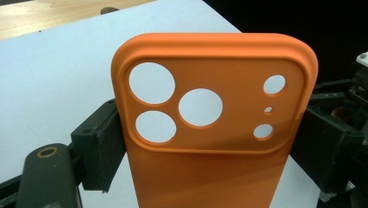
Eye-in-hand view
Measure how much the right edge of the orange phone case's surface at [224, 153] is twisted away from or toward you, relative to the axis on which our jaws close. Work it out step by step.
Normal (right, down, forward): (-0.03, 0.44, -0.90)
Line between the fingertips: (1.00, 0.00, 0.00)
Result: toward by 2°
